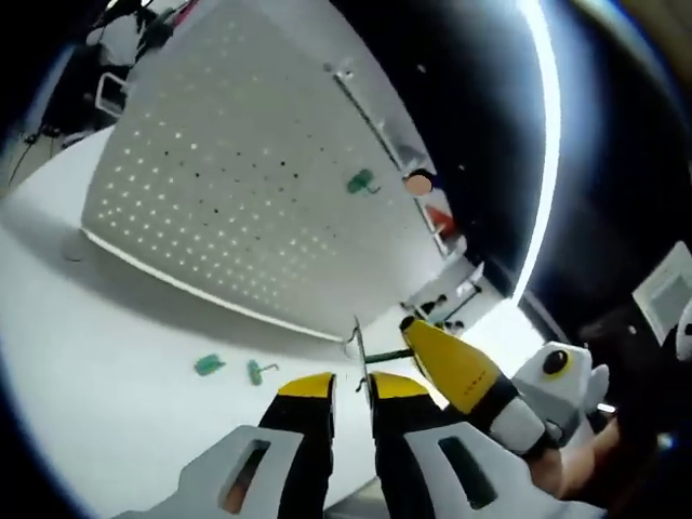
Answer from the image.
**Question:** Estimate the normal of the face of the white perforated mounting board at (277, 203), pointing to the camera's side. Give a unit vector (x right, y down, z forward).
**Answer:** x=0.39, y=0.64, z=-0.66

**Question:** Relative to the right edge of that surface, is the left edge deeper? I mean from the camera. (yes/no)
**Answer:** no

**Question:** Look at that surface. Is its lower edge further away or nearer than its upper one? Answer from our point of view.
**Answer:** further away

